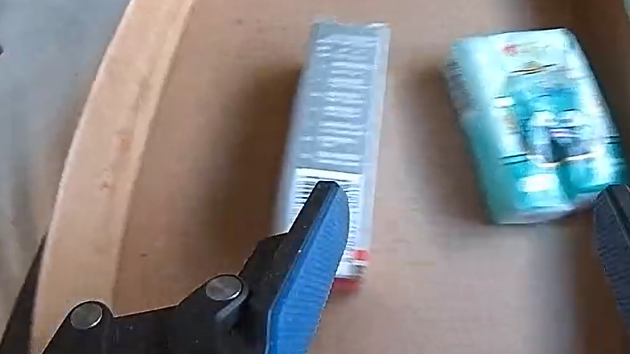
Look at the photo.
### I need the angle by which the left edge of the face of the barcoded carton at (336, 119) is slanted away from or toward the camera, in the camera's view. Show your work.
Normal (right, down, forward): x=-0.07, y=-0.39, z=-0.92
Result: 2 degrees away.

